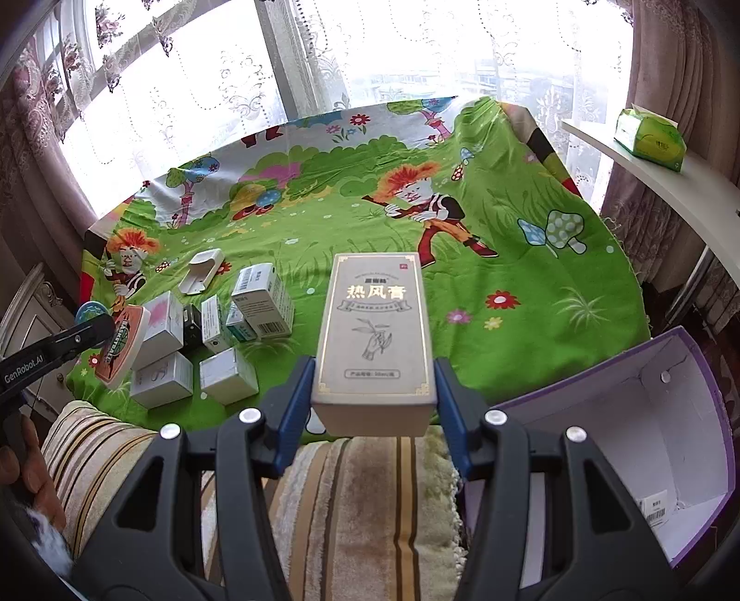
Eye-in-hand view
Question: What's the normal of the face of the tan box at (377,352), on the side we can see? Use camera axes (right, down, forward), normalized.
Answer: (-0.05, -0.70, -0.72)

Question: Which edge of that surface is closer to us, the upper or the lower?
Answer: lower

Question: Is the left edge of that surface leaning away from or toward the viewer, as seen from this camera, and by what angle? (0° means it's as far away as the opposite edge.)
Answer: 2 deg away

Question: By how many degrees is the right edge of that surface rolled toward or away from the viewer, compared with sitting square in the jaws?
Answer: 3 deg toward

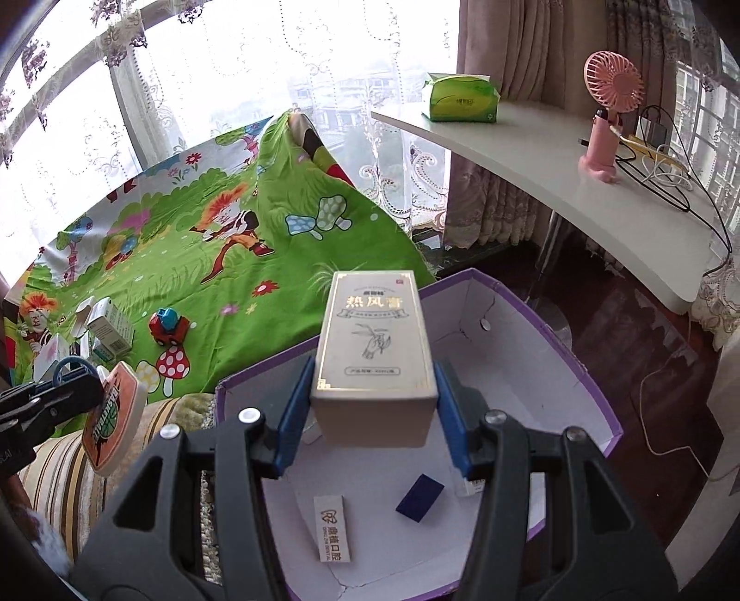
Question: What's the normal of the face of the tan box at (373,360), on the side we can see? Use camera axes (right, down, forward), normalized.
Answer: (-0.03, -0.79, -0.62)

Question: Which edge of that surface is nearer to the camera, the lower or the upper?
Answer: lower

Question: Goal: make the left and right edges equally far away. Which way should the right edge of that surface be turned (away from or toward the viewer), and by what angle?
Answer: turn it 2 deg away from the viewer

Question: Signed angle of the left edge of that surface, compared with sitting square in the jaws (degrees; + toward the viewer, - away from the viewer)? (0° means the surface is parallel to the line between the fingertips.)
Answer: -1

